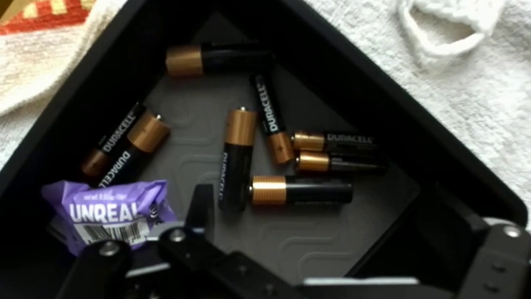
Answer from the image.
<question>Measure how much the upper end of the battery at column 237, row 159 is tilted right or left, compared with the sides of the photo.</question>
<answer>right by 8 degrees</answer>
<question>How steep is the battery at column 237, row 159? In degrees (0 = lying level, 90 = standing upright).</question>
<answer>2 degrees</answer>
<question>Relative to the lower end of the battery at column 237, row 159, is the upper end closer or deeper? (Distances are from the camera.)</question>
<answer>closer</answer>
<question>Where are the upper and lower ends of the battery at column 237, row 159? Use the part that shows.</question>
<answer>column 244, row 107 and column 230, row 212</answer>
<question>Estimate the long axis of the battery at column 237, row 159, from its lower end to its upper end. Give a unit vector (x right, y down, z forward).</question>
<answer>(0.14, -0.98, -0.12)</answer>
